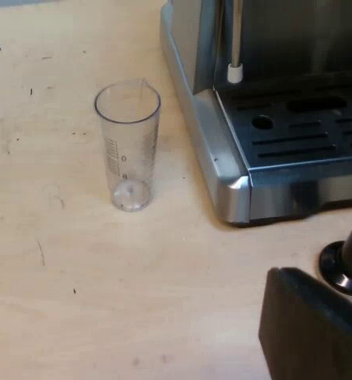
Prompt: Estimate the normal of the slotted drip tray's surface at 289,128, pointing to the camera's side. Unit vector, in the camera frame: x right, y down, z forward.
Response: x=0.05, y=-0.67, z=-0.74

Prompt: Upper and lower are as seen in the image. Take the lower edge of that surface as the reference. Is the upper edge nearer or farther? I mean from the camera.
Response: Farther

